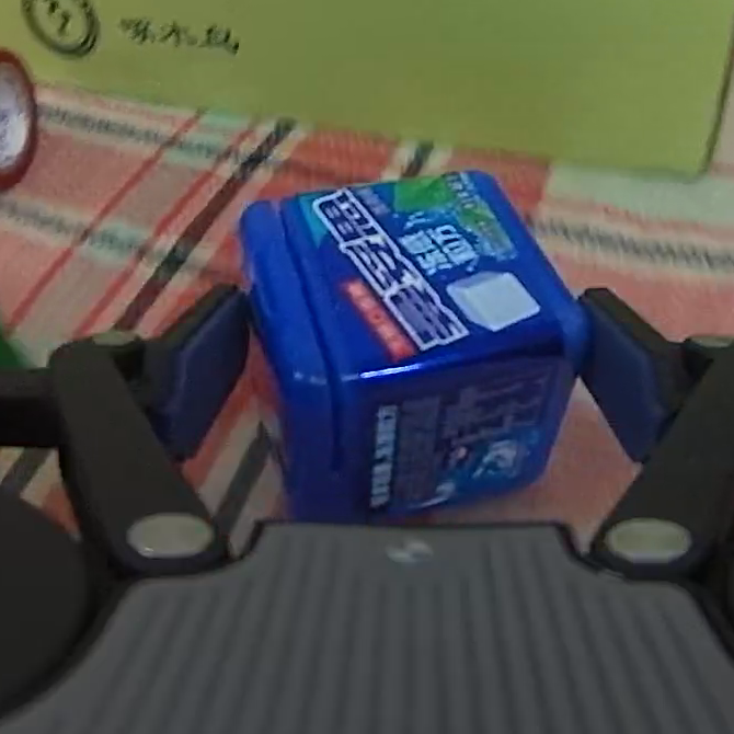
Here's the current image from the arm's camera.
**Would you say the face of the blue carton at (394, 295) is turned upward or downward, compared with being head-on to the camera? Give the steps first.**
Normal (right, down, forward): (-0.02, -0.60, -0.80)
Result: Up

